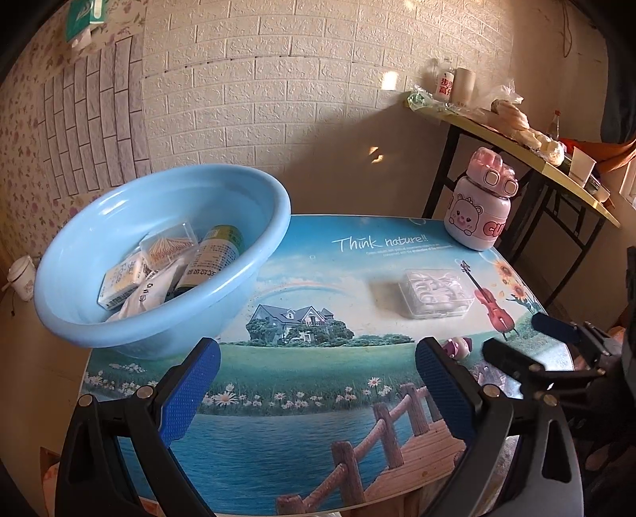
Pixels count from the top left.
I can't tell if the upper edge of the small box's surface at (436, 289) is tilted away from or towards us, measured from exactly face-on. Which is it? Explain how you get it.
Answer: Normal (right, down, forward): [0.08, -0.75, -0.66]
Result: away
